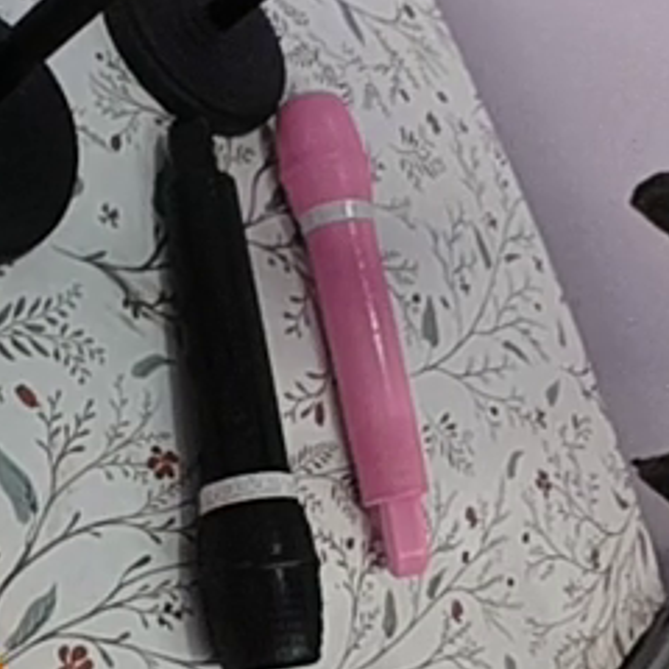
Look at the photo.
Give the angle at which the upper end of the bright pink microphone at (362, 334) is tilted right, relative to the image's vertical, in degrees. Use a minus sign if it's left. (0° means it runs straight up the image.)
-12

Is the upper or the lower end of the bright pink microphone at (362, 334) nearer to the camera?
lower

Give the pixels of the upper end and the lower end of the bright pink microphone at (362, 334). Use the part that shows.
(307, 94) and (407, 576)

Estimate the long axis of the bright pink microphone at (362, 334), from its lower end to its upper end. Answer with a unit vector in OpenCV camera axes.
x=-0.20, y=-0.96, z=0.18

